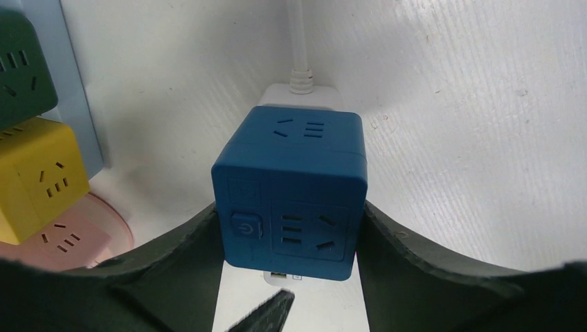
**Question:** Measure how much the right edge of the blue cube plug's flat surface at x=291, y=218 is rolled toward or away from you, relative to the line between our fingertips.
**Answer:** 7 deg toward

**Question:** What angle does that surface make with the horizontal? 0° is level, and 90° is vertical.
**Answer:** 4 deg

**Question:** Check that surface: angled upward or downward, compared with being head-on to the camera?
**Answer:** Down

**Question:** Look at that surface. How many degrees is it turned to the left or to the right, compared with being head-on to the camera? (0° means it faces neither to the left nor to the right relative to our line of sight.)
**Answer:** 10 deg left

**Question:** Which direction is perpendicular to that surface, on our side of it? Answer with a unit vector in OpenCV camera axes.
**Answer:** [-0.13, 0.51, -0.85]

